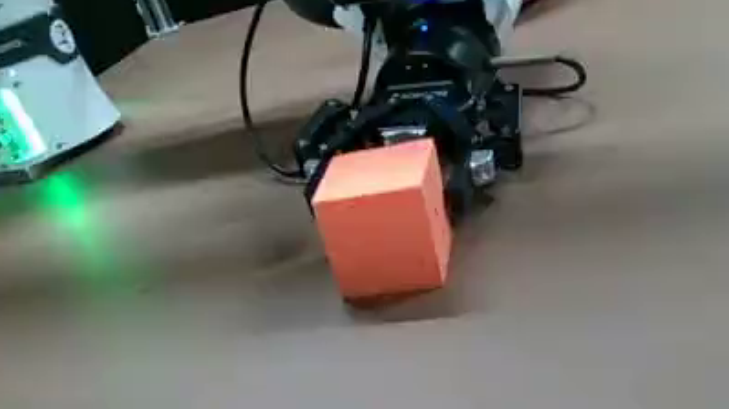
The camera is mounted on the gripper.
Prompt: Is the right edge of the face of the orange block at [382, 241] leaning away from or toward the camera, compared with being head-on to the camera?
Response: toward the camera

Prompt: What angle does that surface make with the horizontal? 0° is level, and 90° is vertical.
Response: 89 degrees

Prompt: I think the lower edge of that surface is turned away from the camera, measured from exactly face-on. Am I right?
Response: yes

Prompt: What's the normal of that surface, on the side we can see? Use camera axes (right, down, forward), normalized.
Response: x=-0.16, y=0.45, z=-0.88

